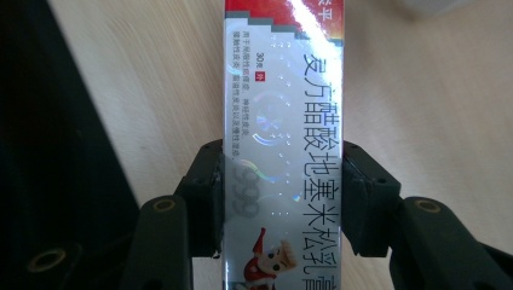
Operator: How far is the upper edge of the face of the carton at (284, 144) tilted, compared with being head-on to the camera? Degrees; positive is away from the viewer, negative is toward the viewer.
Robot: 1
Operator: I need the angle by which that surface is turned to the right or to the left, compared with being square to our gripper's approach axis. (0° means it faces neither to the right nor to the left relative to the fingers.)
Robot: 3 deg left
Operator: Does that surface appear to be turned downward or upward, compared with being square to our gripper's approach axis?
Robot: up
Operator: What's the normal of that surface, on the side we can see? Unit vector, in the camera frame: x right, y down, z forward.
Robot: (-0.05, -0.01, -1.00)
